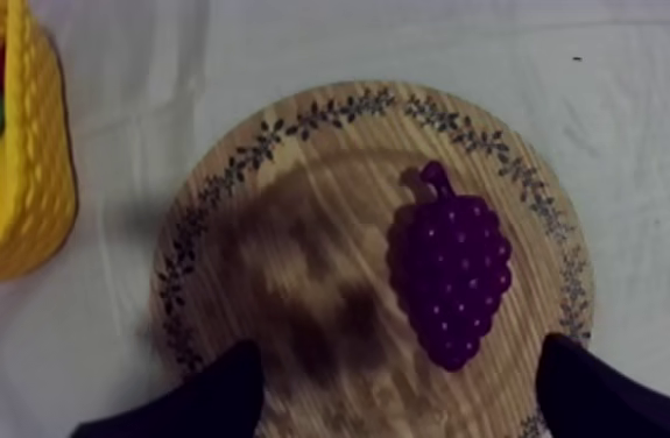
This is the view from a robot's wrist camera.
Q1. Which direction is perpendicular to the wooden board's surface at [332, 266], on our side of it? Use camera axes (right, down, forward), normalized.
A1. [-0.04, -0.10, -0.99]

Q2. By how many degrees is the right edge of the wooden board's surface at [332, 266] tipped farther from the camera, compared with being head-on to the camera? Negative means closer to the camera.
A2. -3

